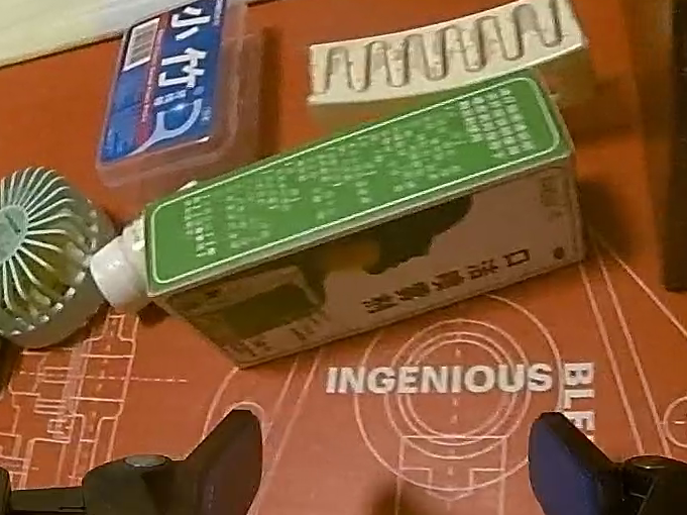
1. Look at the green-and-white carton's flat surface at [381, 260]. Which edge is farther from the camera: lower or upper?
lower
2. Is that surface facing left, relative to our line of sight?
nope
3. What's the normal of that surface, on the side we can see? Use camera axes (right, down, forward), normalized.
(0.16, 0.81, -0.56)
